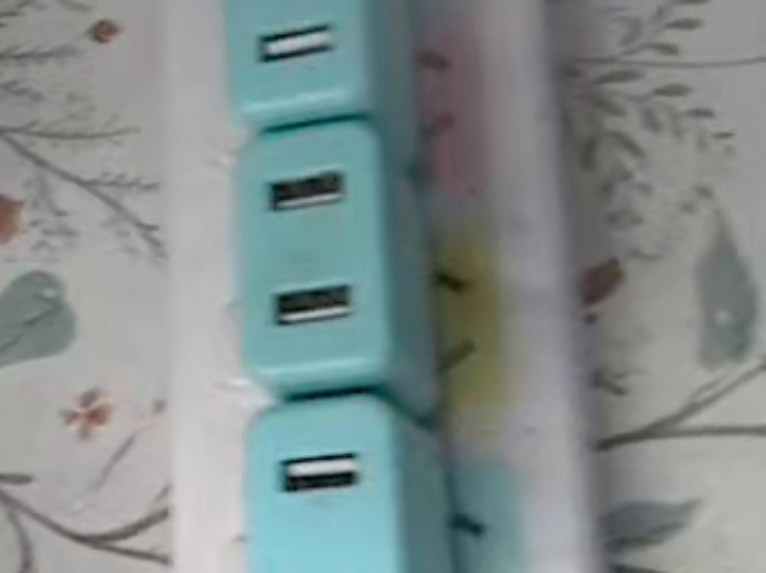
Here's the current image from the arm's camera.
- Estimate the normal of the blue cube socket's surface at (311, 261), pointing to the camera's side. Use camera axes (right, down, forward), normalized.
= x=-0.22, y=-0.28, z=-0.93
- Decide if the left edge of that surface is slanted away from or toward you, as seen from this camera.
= away from me
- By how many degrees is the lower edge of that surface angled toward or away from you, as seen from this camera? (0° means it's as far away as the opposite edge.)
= toward me by 17 degrees
